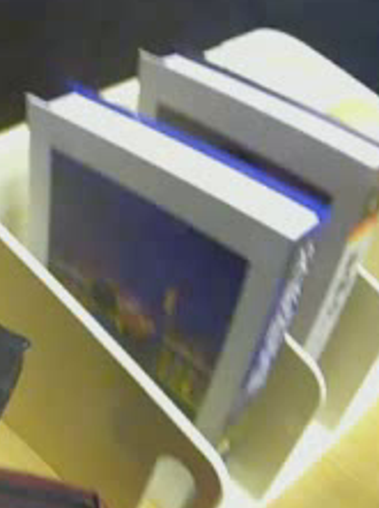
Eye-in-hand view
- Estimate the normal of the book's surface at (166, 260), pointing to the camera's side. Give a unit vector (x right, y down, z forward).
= [-0.65, 0.36, -0.66]
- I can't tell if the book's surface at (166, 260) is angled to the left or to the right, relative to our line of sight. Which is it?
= Left
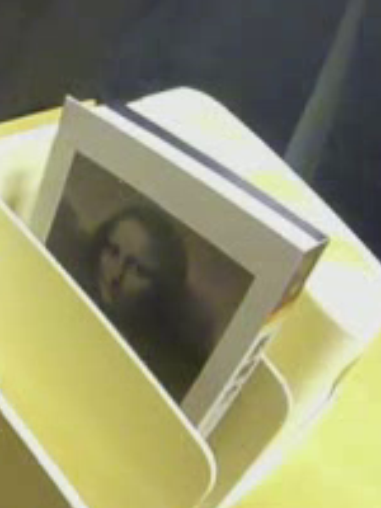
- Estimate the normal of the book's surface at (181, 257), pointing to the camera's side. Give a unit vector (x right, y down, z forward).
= [-0.60, 0.19, -0.78]
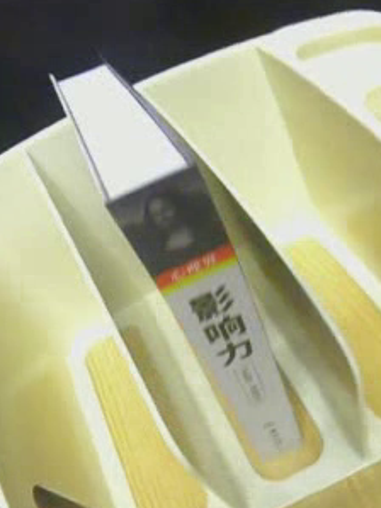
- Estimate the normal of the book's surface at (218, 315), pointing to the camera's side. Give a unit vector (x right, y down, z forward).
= [0.30, 0.59, -0.75]
